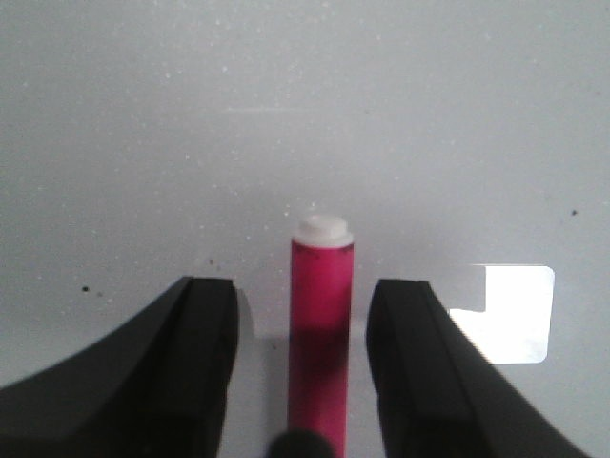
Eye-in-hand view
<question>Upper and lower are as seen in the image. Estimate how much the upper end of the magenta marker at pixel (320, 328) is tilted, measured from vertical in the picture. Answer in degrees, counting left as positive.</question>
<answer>-2</answer>
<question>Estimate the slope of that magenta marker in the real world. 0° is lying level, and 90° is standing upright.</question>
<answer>3°.</answer>
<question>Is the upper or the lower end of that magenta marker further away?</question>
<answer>Lower.</answer>
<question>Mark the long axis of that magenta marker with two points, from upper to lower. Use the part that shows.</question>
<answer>(324, 215) and (316, 456)</answer>
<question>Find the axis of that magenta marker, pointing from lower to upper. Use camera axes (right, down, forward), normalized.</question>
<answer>(0.02, -0.97, -0.24)</answer>
